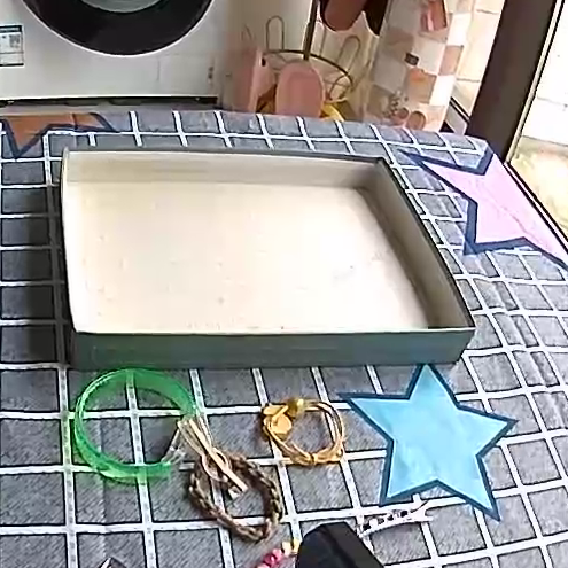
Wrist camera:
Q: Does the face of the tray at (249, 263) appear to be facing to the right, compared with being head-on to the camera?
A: yes
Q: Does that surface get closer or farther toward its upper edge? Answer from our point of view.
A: farther
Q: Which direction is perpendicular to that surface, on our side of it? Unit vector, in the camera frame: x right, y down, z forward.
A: x=0.22, y=-0.72, z=-0.66
